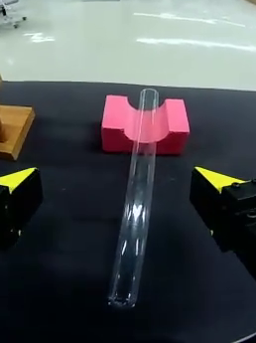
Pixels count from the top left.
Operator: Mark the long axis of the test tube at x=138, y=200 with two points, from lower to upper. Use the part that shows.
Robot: x=121, y=308 and x=149, y=88
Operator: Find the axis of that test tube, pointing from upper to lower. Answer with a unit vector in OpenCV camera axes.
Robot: x=-0.13, y=0.93, z=-0.35
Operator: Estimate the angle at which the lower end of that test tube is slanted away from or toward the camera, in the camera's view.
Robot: 17 deg toward
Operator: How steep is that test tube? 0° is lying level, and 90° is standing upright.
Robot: 10 deg
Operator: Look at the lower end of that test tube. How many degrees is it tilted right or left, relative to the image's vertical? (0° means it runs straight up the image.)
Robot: 7 deg left
